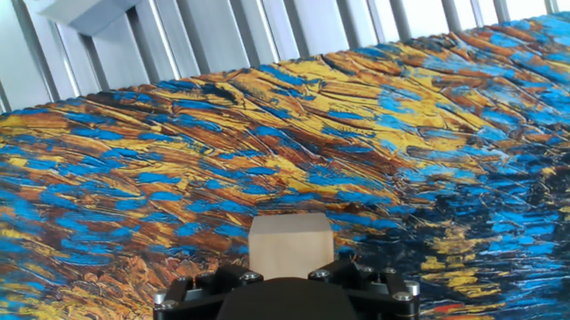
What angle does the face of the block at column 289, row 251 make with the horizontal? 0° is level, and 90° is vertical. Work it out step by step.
Normal (right, down, forward): (0.00, 0.08, -1.00)
Up: (0.02, 0.08, -1.00)
Result: 1 degree

